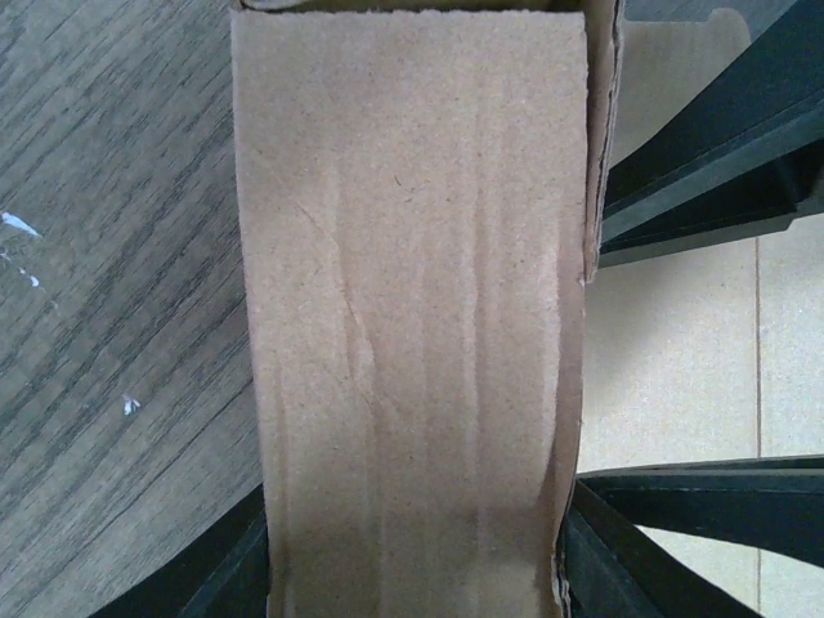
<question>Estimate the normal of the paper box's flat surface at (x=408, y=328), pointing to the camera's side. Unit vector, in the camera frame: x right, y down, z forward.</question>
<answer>(0.06, 0.07, -1.00)</answer>
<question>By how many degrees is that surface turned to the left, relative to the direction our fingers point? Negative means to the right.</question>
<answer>-5</answer>
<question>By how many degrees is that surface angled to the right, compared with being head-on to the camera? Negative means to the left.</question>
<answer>3</answer>
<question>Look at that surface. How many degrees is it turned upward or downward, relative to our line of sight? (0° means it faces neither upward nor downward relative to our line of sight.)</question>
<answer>down by 6 deg</answer>
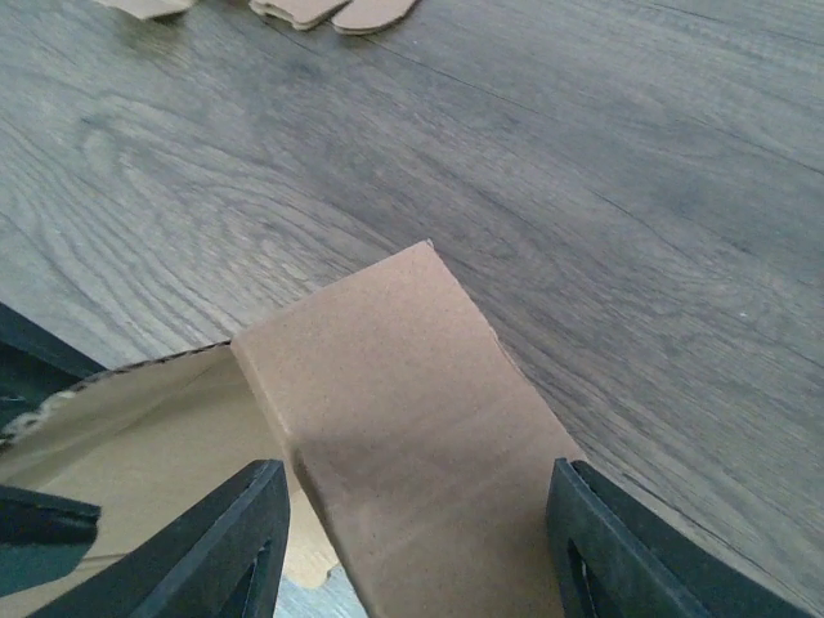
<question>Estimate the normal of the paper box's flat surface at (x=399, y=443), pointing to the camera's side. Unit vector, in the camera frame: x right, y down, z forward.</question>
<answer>(0.03, -0.43, -0.90)</answer>
